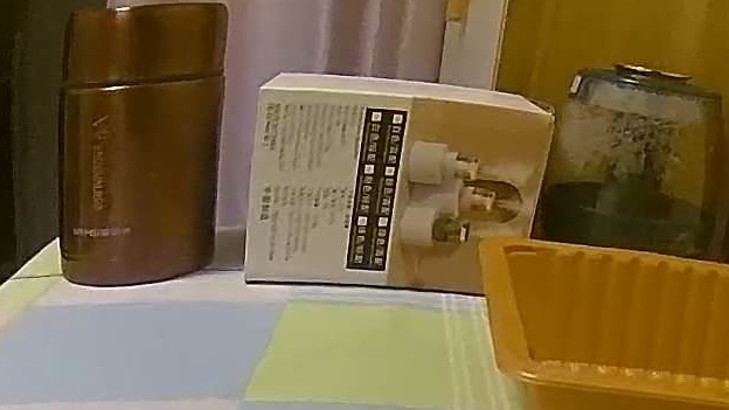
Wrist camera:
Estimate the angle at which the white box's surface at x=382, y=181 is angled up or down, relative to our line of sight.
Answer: Down by 8 degrees.
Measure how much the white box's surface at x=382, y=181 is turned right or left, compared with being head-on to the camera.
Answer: Right by 1 degree.
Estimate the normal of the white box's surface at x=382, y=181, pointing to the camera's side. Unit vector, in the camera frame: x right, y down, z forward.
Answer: x=-0.01, y=0.17, z=-0.98
